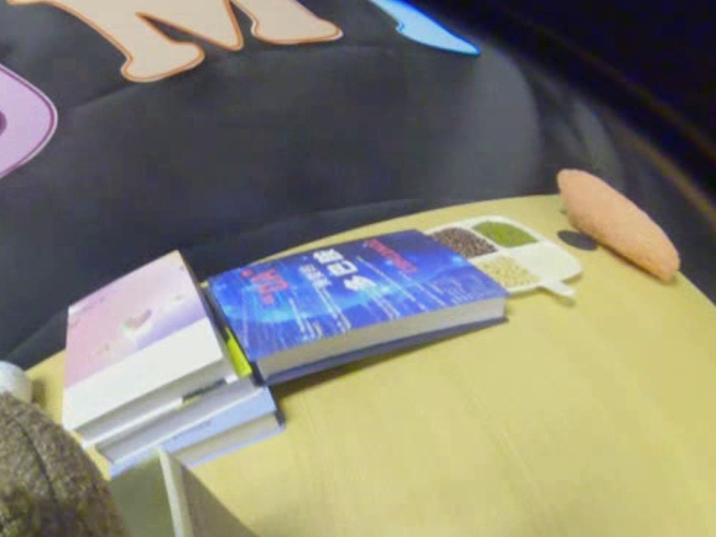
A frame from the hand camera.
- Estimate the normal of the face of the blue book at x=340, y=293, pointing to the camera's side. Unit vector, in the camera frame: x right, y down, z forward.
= (-0.11, -0.87, -0.49)
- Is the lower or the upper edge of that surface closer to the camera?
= lower
